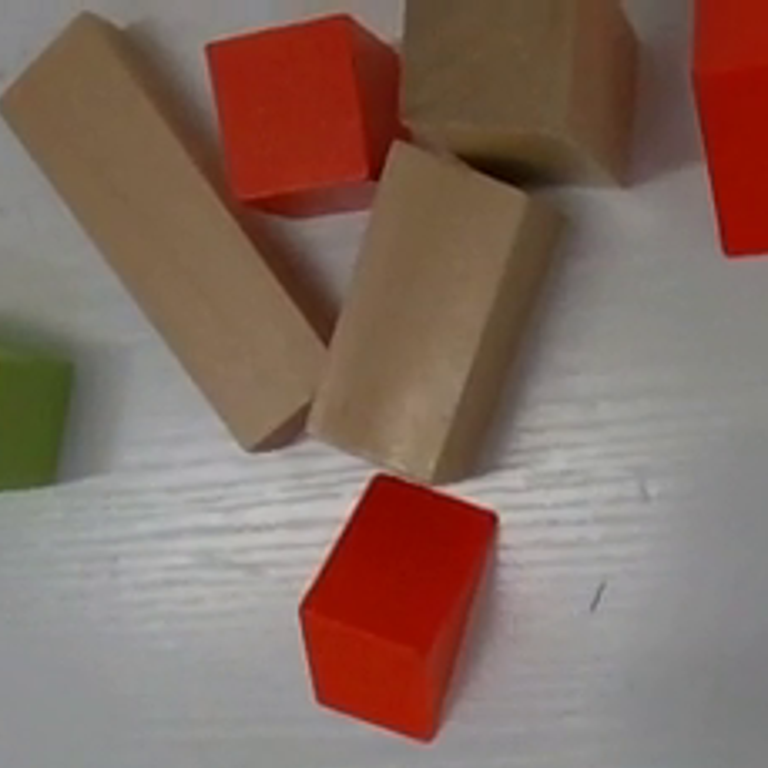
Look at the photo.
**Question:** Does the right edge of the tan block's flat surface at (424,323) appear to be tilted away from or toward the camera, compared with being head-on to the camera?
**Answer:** toward

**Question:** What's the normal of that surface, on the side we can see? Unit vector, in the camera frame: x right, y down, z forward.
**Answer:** [-0.34, 0.00, -0.94]

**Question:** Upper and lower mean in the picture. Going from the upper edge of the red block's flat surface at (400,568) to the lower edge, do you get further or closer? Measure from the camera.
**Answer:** closer

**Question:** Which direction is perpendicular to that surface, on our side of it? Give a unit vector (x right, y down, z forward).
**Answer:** [-0.03, -0.69, -0.73]

